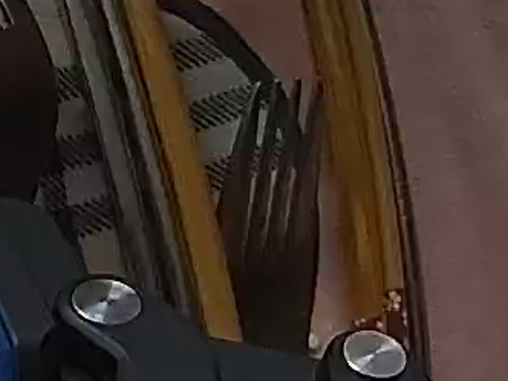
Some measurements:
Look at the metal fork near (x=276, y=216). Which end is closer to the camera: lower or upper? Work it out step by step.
Ends: upper (x=274, y=77); lower (x=270, y=354)
Axis, lower to upper (right, down, forward): x=-0.03, y=-0.96, z=0.27
Result: the lower end
